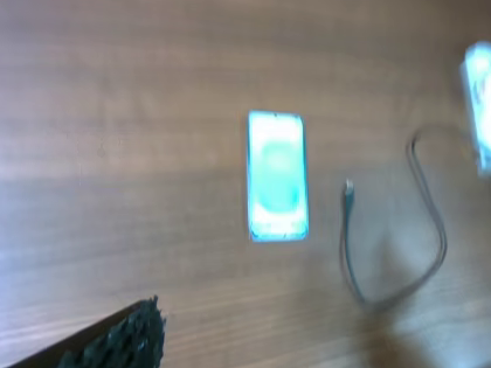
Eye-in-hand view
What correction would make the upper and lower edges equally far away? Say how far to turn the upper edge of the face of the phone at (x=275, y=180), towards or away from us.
turn it 9 degrees towards us
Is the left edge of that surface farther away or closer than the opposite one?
closer
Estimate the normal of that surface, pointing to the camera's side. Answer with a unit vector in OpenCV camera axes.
[0.22, -0.13, -0.97]
